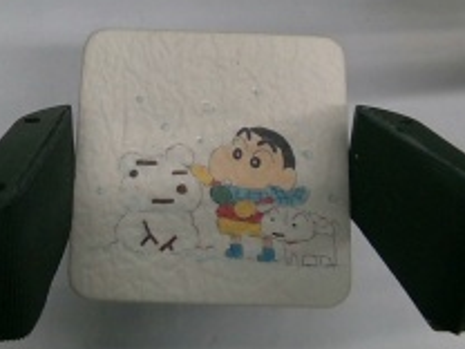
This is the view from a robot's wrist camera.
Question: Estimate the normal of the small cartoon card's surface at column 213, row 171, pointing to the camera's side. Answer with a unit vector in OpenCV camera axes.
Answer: [0.12, -0.15, -0.98]

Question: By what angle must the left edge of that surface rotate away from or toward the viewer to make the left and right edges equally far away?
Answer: turn it away from the viewer by 5 degrees

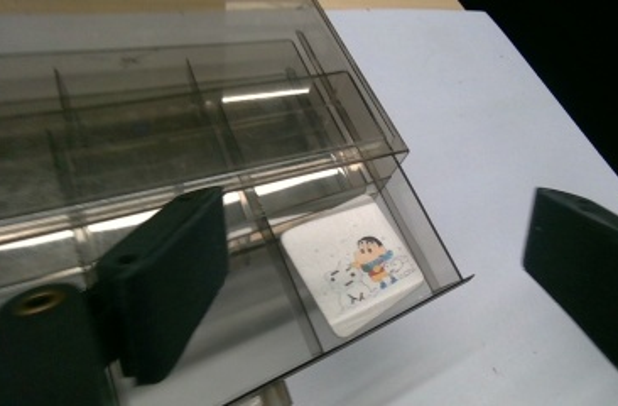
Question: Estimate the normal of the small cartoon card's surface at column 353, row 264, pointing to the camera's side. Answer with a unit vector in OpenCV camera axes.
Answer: [0.20, -0.43, -0.88]

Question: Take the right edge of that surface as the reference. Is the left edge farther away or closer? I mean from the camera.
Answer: closer

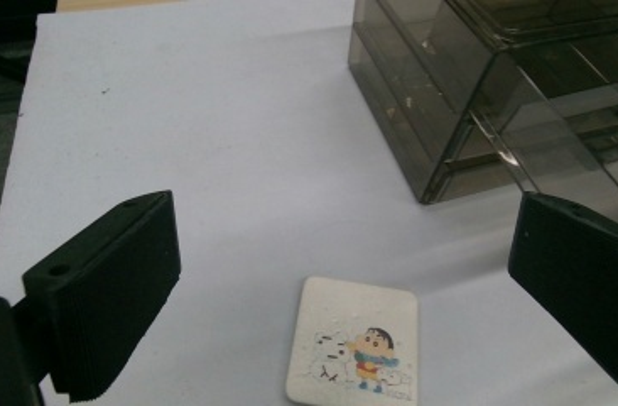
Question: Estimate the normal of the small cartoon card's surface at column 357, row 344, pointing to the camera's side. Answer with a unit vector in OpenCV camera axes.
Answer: [0.00, -0.54, -0.84]

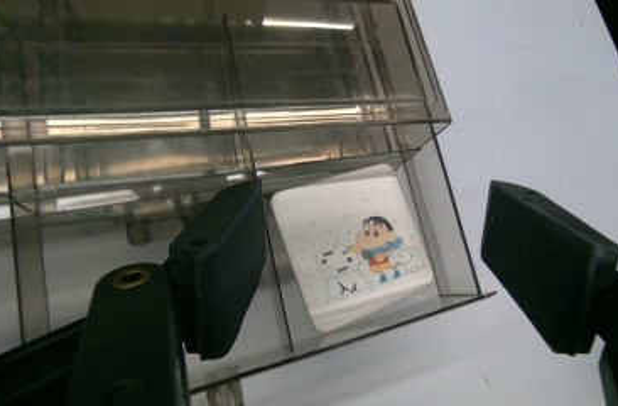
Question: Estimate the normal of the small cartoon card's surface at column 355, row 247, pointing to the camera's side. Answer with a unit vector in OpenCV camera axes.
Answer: [0.22, -0.25, -0.94]

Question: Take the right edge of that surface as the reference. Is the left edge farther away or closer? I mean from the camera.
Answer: closer

